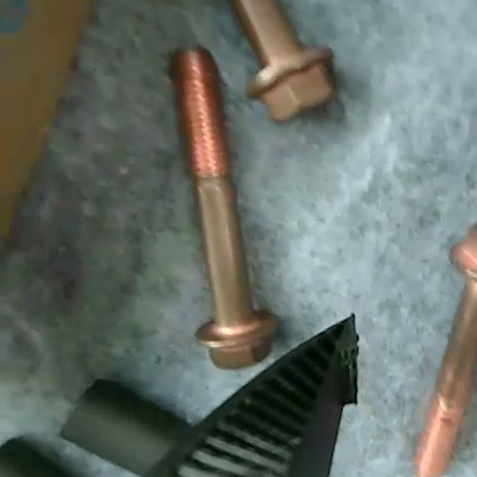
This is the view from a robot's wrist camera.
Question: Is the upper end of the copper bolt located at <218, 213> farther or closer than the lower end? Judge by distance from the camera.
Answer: Closer

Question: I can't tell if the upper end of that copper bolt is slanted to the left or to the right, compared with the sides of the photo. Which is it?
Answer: Left

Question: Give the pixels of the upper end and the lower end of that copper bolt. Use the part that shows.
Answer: <190, 49> and <243, 366>

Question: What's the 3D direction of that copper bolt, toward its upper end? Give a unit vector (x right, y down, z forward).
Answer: [-0.15, -0.97, -0.18]

